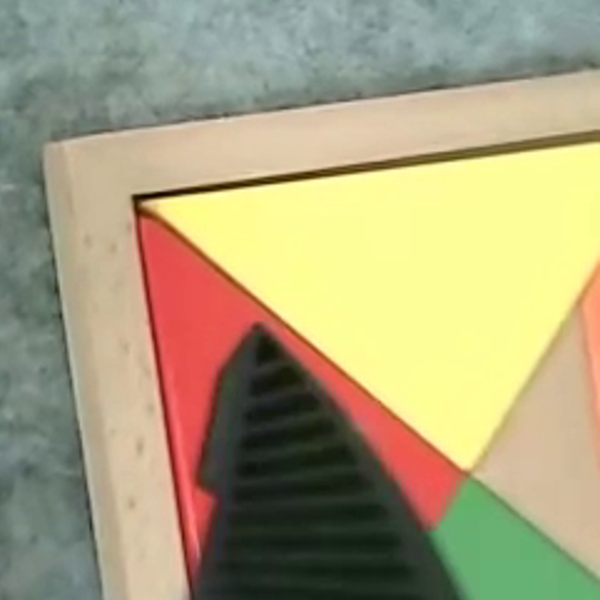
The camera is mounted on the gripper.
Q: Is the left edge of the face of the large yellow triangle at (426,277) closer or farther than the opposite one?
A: Closer.
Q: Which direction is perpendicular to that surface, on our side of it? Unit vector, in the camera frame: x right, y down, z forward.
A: (0.58, 0.01, -0.82)
